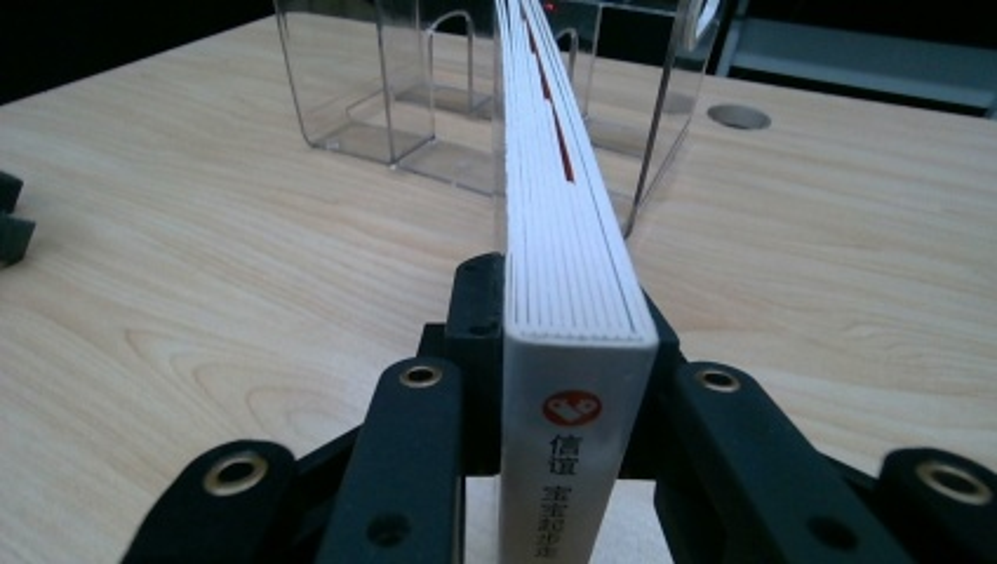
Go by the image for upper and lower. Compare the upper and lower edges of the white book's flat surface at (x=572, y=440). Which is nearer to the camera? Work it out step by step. Normal (right, down, forward): [0.01, 0.56, -0.83]
Result: the upper edge
